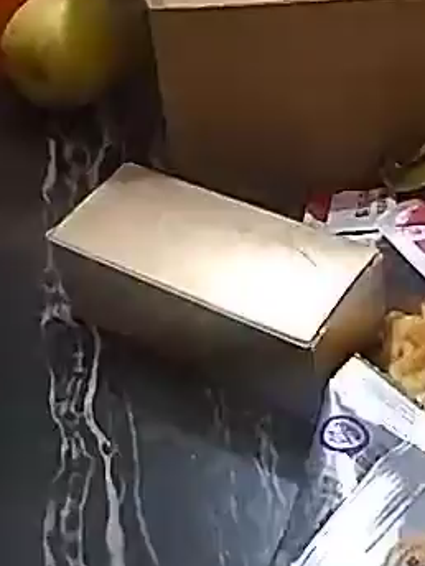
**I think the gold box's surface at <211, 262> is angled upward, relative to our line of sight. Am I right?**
Yes.

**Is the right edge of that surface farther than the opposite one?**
No.

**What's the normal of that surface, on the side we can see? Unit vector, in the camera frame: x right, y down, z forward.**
[-0.12, -0.70, -0.71]

